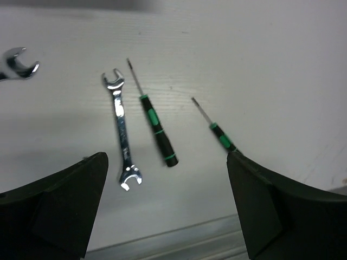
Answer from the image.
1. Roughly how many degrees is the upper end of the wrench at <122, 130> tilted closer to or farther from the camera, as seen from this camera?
closer to the camera by 5 degrees
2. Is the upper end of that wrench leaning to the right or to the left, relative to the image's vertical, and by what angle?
to the left by 10 degrees
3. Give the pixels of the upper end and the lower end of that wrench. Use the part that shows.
<112, 69> and <133, 189>
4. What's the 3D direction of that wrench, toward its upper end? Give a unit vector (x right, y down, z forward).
[-0.14, -0.98, -0.11]
